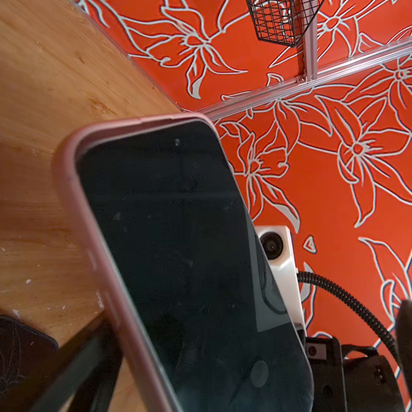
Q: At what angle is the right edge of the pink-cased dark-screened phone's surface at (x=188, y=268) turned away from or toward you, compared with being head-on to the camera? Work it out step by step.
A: Normal (right, down, forward): [0.66, -0.18, -0.73]
Result: Away by 38 degrees
